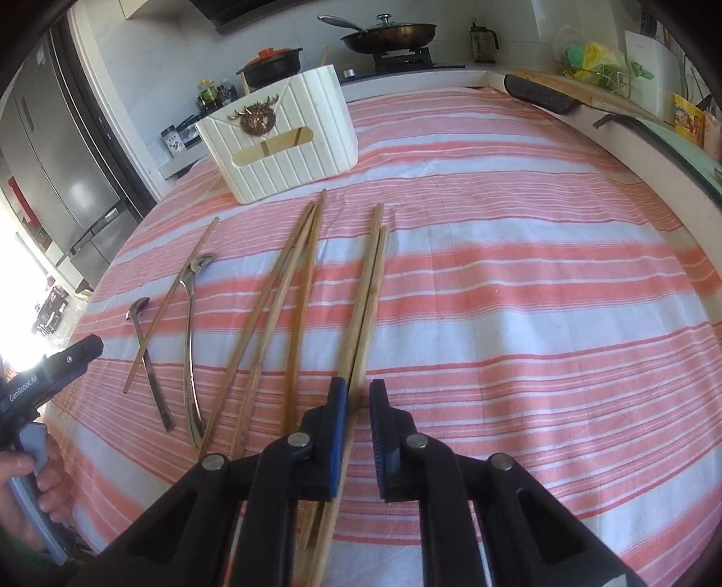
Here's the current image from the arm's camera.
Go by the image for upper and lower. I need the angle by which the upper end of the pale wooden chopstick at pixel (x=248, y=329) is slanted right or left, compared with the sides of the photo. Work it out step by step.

Ends: upper (x=312, y=202); lower (x=200, y=462)
Result: 23° right.

